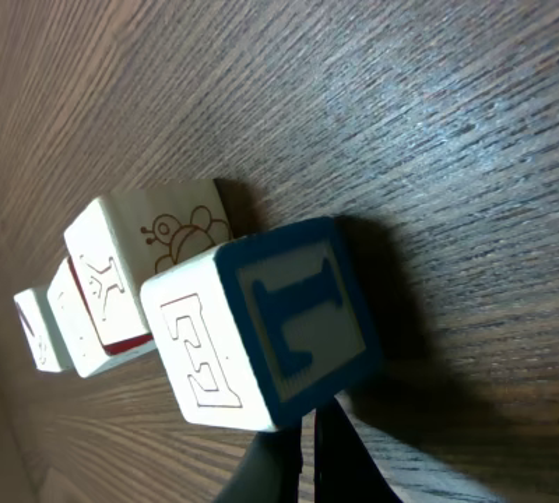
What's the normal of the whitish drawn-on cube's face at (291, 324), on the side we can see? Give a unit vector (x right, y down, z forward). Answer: x=0.55, y=-0.20, z=-0.81
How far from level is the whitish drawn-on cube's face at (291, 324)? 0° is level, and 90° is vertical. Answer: 86°
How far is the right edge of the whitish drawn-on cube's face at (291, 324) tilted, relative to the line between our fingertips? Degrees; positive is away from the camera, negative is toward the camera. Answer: 37
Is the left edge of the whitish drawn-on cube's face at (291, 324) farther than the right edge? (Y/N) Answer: N
